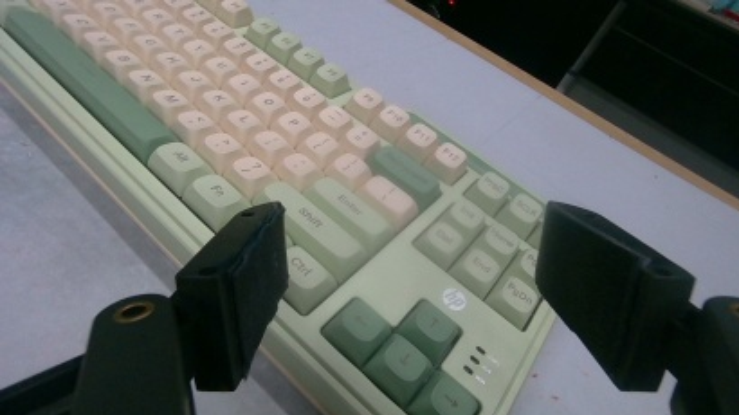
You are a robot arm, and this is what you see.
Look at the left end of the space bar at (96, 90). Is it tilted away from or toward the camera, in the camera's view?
Away
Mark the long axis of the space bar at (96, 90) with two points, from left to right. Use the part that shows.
(10, 10) and (160, 152)
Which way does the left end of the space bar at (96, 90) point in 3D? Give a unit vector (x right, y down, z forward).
[-0.74, -0.60, 0.30]
